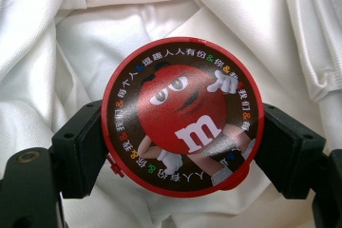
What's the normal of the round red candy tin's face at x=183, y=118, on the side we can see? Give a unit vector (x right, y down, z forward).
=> (0.03, -0.08, -1.00)
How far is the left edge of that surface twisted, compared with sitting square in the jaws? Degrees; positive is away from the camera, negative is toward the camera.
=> 0
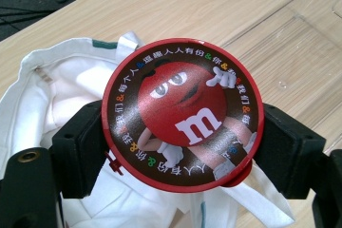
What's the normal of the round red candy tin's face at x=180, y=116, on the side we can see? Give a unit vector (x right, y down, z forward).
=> (0.05, -0.20, -0.98)
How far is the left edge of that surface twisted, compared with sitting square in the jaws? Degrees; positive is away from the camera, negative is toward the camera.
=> -1
